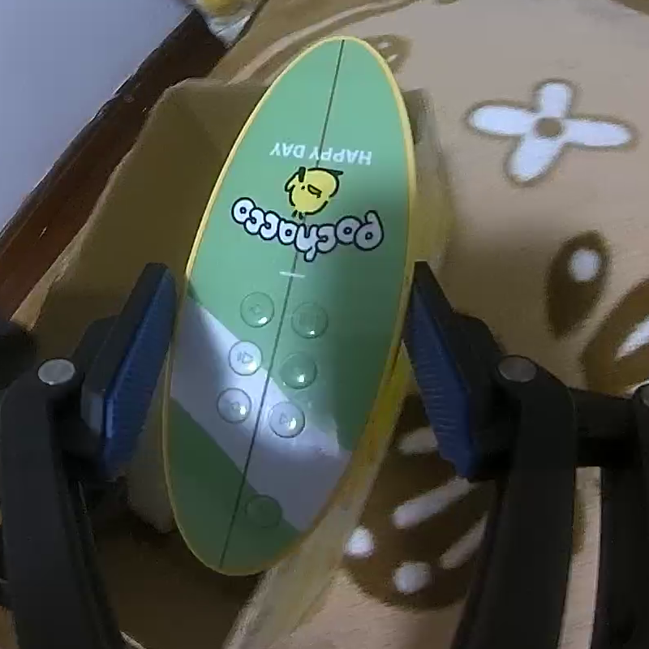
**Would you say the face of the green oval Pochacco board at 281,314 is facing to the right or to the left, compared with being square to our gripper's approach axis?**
left

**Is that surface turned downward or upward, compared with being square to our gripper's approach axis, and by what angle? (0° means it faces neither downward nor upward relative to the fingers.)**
up by 39 deg

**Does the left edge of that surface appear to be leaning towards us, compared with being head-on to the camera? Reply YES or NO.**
NO

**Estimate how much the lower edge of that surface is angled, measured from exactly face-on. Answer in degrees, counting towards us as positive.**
5

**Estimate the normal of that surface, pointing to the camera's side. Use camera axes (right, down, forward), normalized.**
(-0.13, -0.06, -0.99)

